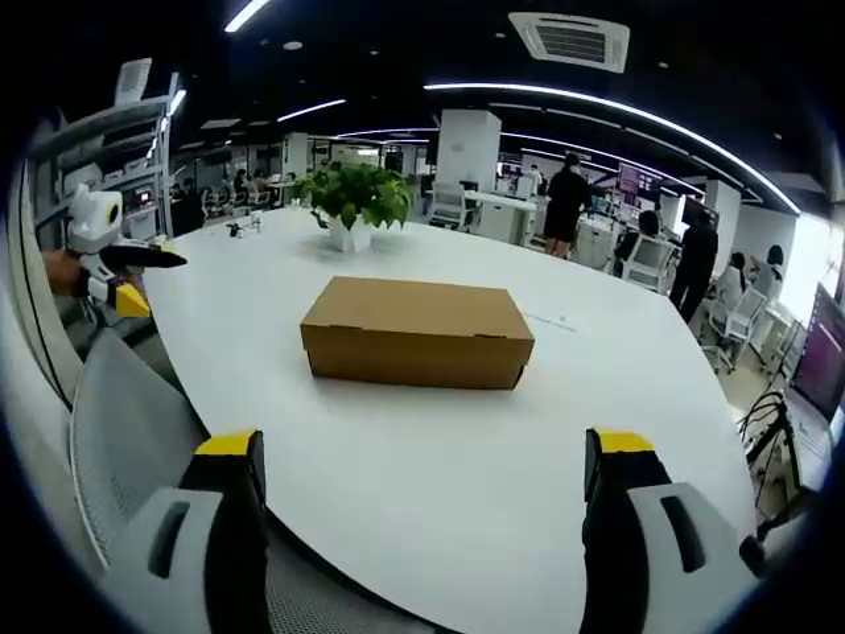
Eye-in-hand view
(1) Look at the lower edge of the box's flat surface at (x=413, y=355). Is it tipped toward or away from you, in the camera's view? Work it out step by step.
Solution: Normal (right, down, forward): x=-0.01, y=0.52, z=-0.85
Result: Away from me
